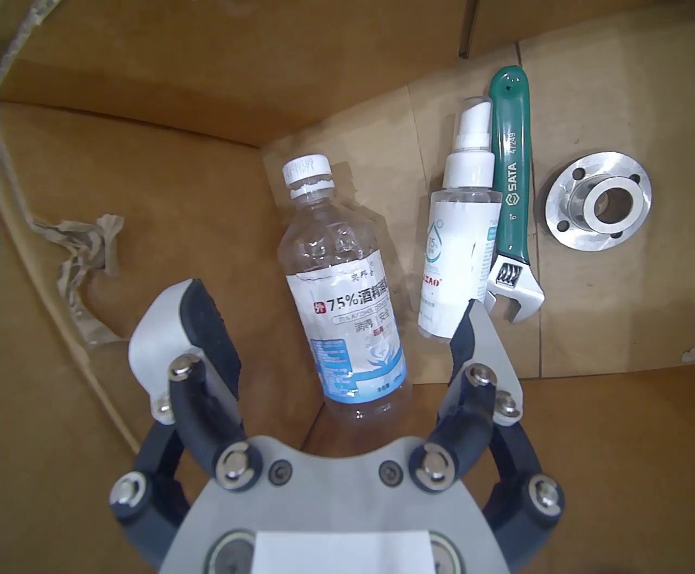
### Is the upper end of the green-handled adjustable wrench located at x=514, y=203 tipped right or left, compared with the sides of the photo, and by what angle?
1 degree left

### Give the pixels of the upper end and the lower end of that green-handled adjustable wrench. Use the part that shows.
x=509, y=65 and x=512, y=322

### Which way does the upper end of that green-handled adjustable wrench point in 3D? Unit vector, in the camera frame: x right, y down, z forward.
[-0.15, -0.95, -0.27]

